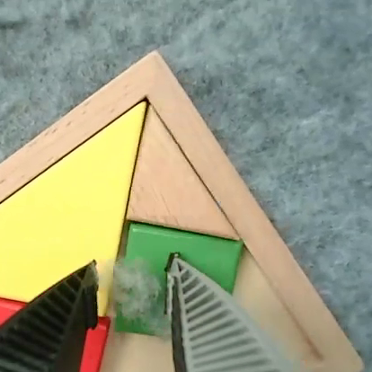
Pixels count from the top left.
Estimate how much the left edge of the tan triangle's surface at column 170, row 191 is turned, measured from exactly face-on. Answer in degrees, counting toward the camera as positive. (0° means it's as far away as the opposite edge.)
4

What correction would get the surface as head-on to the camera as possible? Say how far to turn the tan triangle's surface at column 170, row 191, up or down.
Turn it up by 5°.

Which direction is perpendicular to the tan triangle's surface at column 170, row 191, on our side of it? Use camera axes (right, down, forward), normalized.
(0.11, 0.08, -0.99)

